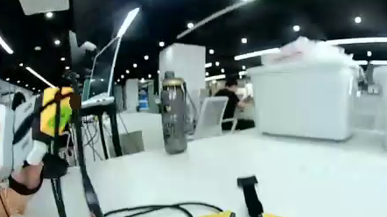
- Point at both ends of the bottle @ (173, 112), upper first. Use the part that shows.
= (173, 71) and (175, 153)
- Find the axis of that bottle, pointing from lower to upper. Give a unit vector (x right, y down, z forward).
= (-0.03, -1.00, 0.05)
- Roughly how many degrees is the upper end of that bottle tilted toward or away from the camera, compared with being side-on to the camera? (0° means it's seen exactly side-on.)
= 2 deg away
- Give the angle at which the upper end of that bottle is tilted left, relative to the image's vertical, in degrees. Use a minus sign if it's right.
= 2
